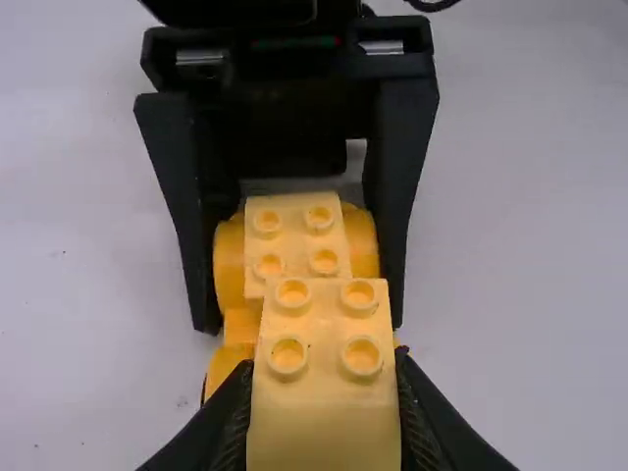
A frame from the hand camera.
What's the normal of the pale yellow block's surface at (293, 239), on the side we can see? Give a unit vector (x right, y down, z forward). (-0.05, -0.53, -0.85)
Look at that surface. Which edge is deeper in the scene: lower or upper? Upper
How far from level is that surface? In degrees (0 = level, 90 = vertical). 4°
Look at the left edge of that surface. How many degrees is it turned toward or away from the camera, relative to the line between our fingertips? 1° away
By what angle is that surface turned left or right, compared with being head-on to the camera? 6° left
